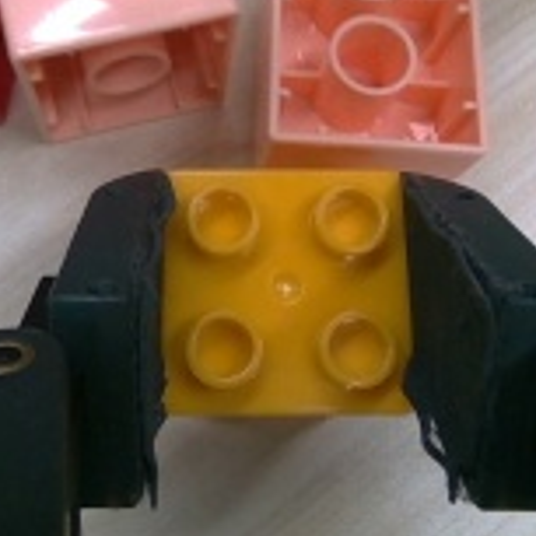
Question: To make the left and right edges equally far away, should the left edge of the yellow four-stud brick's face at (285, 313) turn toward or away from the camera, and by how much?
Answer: Turn it 4 deg away from the camera.

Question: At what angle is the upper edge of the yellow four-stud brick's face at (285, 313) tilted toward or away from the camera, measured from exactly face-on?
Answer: 6 deg away from the camera.

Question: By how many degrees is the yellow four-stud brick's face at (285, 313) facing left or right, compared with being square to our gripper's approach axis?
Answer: 1 deg left.

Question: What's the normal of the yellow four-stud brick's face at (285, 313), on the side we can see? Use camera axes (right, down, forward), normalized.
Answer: x=0.05, y=-0.16, z=-0.99

